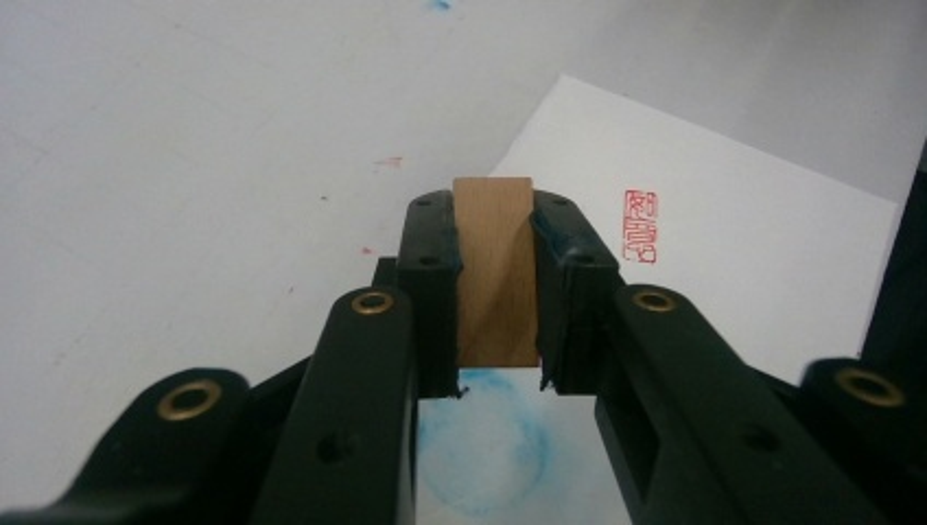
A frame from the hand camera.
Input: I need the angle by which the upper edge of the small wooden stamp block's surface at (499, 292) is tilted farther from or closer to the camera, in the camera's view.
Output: Closer by 5°
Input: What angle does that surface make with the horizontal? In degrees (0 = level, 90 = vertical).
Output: 22°
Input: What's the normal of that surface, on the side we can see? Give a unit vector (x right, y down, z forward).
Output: [0.03, 0.02, -1.00]
